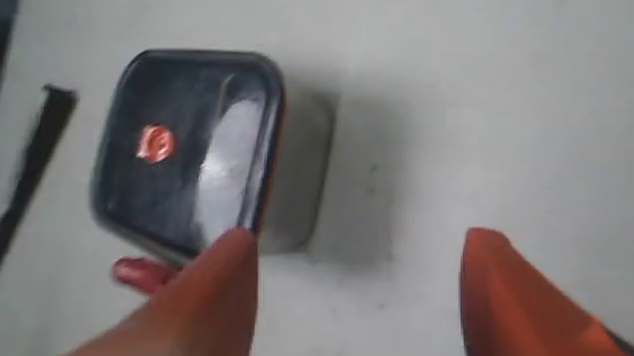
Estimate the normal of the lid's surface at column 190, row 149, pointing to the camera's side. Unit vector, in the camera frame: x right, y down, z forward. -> [-0.70, -0.14, -0.70]
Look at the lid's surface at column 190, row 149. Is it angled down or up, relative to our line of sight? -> up
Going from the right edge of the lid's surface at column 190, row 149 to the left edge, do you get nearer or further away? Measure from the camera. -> further away
